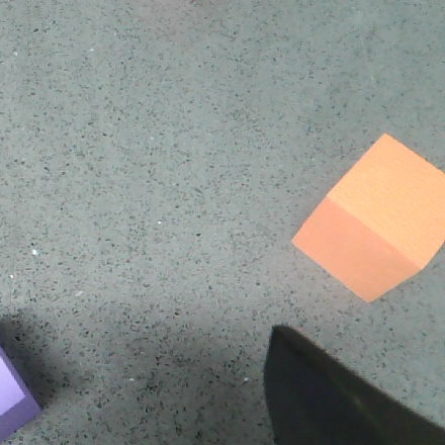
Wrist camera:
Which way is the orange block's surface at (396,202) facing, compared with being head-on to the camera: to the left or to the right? Right
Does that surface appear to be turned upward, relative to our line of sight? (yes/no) Yes
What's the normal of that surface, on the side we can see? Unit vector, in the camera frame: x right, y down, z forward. x=0.19, y=-0.43, z=-0.88
